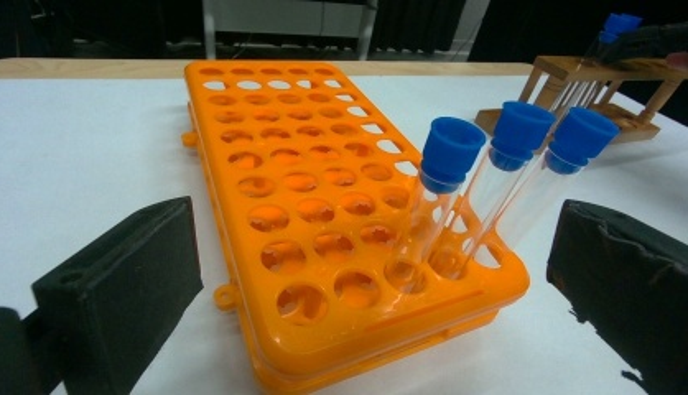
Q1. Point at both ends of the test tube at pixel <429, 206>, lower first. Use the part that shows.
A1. <398, 290> and <461, 120>

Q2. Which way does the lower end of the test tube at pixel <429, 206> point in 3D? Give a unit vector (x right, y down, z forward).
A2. (-0.06, 0.67, 0.74)

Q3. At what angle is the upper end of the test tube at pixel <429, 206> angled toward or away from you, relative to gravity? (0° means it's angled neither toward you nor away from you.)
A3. toward me by 9 degrees

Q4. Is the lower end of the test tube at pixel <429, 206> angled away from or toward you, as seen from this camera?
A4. away from me

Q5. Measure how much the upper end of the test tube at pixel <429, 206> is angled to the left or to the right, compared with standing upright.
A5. to the left by 3 degrees

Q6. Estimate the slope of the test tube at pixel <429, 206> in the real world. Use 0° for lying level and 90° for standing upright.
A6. 80 degrees

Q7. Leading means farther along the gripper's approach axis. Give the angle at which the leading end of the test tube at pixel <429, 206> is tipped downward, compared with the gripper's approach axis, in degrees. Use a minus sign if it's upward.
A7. 60

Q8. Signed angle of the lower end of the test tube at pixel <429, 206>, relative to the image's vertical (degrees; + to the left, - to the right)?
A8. 20

